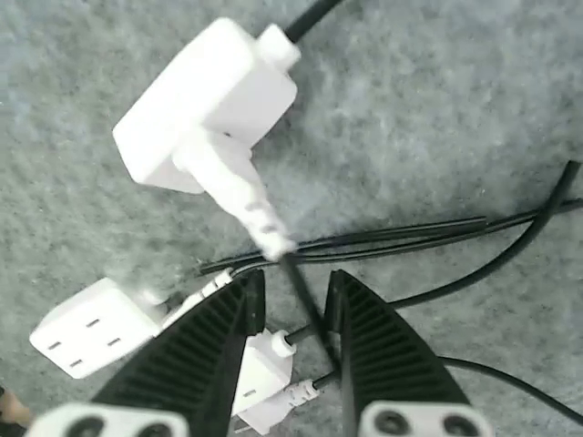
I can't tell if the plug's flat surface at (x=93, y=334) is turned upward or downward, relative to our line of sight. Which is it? down
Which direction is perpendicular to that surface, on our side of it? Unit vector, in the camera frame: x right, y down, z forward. [-0.06, 0.35, -0.93]
